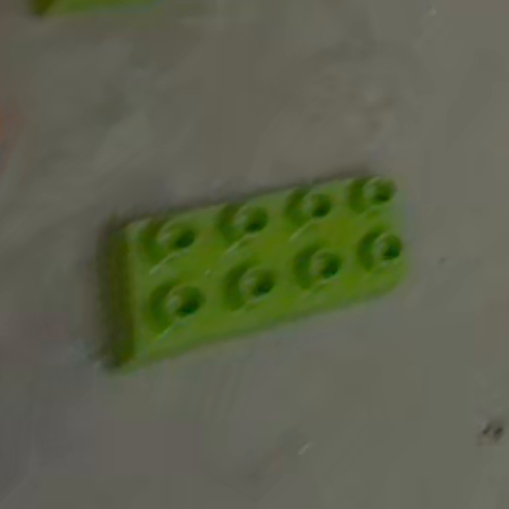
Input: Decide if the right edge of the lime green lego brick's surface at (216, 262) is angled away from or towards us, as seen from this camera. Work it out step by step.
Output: Normal (right, down, forward): (0.42, -0.33, -0.84)
Result: away from us
